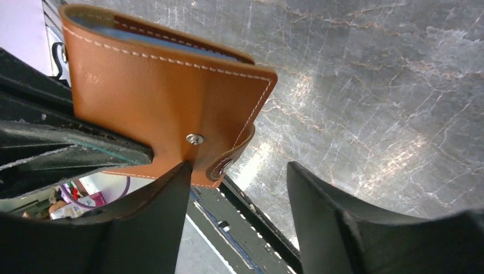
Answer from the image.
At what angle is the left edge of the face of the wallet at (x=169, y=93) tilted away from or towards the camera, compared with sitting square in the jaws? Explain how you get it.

Normal (right, down, forward): x=0.03, y=0.79, z=-0.61
Line between the fingertips: x=1.00, y=0.00, z=0.00
Result: Towards by 2 degrees.

